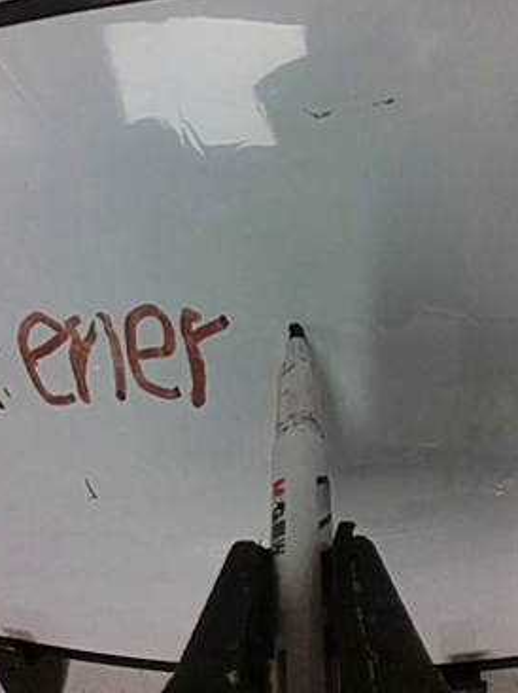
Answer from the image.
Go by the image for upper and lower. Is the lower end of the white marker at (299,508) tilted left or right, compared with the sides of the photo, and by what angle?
0°.
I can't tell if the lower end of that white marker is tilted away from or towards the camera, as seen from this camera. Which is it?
Towards.
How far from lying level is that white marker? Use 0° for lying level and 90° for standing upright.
27°.
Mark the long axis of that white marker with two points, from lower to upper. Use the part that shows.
(299,692) and (299,324)
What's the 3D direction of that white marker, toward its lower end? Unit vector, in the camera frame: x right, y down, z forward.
x=-0.05, y=0.51, z=-0.86
